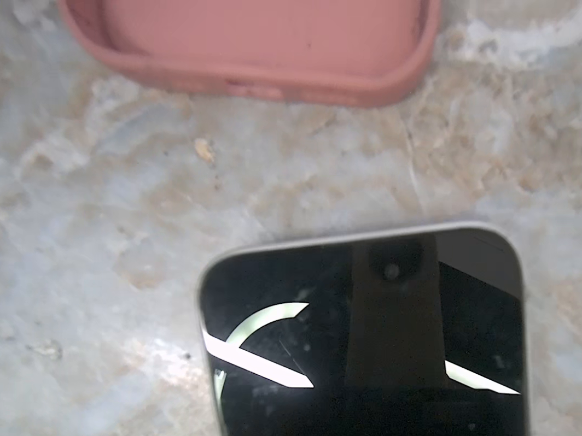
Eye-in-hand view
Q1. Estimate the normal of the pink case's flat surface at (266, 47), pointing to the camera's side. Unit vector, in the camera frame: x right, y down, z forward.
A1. [-0.26, -0.11, -0.96]

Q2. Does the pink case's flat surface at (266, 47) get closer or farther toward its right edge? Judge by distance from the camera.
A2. Closer.

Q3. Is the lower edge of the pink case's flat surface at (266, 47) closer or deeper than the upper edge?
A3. Closer.

